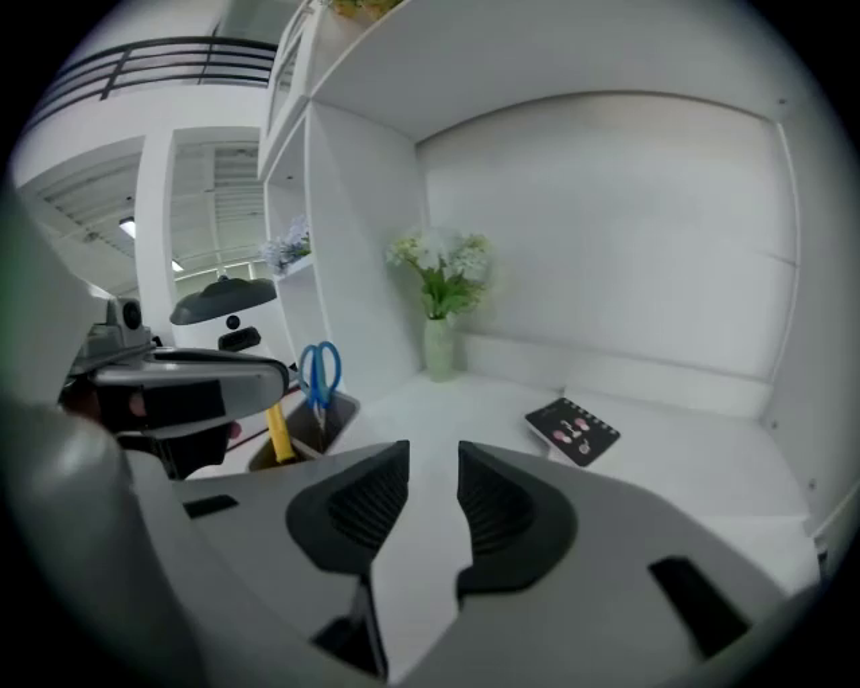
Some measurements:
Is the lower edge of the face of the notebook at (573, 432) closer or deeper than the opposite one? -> closer
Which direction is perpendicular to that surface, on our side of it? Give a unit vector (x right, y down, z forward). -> x=-0.12, y=-0.93, z=-0.35
